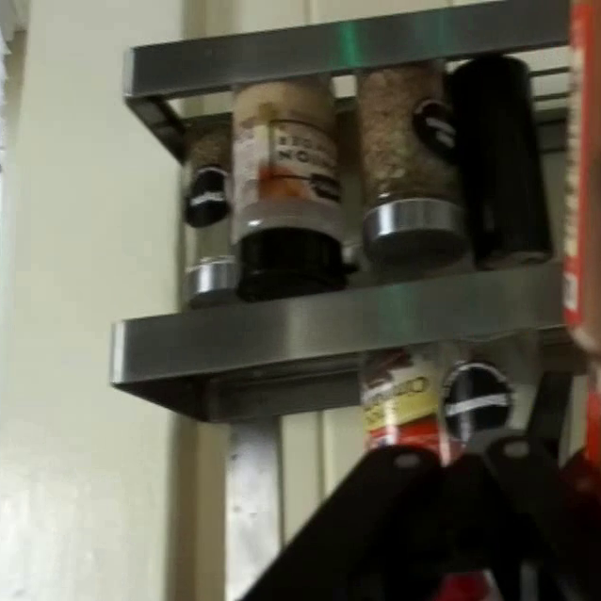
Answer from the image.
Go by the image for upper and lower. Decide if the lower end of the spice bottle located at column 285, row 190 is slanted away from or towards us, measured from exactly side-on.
Towards
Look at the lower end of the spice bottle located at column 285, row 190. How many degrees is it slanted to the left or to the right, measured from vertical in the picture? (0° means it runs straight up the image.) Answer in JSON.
{"direction": "right", "degrees": 5}
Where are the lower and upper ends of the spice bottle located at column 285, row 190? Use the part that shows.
column 294, row 298 and column 276, row 74
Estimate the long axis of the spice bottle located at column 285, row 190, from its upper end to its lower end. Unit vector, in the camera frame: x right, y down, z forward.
(0.07, 0.95, -0.30)
